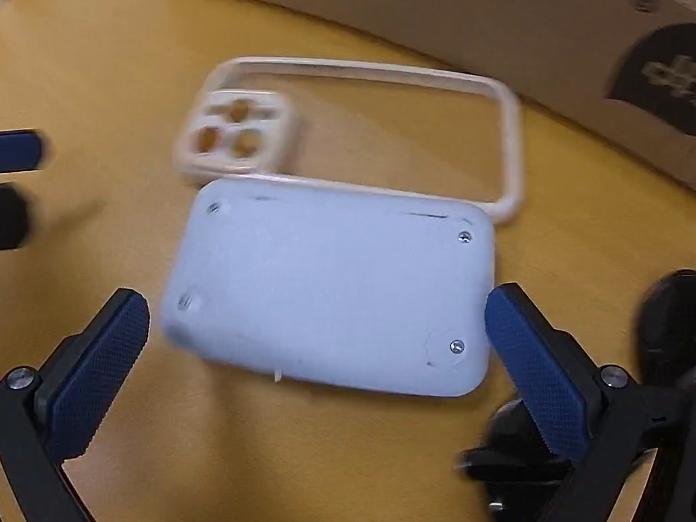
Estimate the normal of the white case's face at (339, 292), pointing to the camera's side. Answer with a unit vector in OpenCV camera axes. (-0.06, -0.34, -0.94)
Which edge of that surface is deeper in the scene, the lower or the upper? Upper.
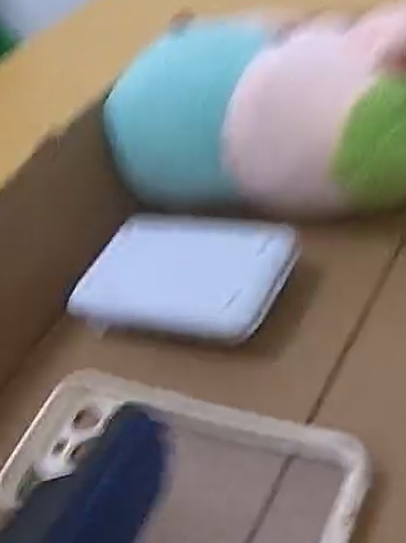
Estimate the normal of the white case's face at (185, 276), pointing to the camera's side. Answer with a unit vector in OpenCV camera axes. (-0.37, -0.67, -0.64)
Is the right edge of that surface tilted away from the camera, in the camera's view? No.
